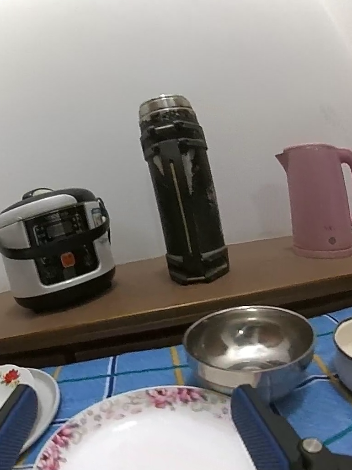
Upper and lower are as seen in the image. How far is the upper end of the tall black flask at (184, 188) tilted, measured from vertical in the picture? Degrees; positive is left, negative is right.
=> 14
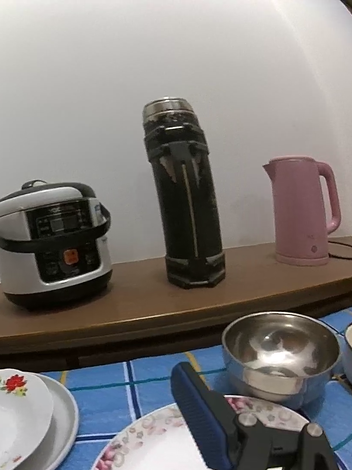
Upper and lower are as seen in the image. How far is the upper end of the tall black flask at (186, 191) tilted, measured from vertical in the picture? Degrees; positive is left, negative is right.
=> 9
